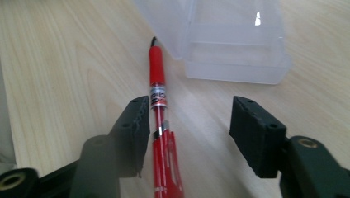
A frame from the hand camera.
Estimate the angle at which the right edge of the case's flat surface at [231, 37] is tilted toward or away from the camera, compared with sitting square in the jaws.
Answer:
Toward the camera by 6 degrees
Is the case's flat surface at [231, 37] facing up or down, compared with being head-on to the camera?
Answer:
Up
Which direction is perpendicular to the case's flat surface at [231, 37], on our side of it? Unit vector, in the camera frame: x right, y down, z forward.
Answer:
x=-0.09, y=-0.50, z=-0.86
